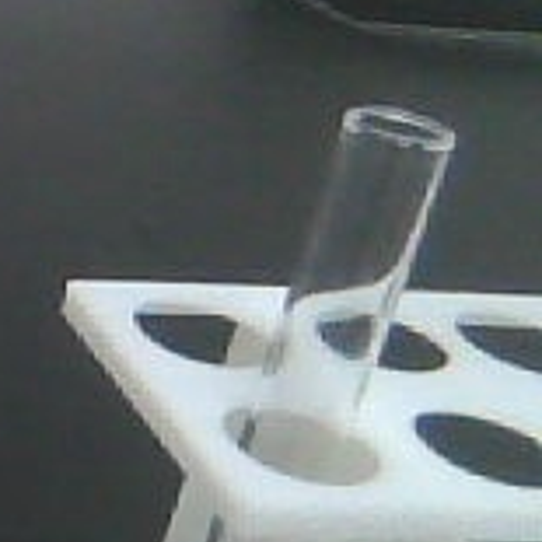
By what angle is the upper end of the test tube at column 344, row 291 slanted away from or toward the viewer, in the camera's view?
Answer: toward the viewer by 20°
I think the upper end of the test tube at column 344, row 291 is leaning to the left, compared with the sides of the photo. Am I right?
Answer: no
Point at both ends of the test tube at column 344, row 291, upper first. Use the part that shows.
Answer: column 410, row 111 and column 280, row 468
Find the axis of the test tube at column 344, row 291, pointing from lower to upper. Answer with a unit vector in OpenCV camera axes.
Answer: (0.29, -0.89, -0.34)
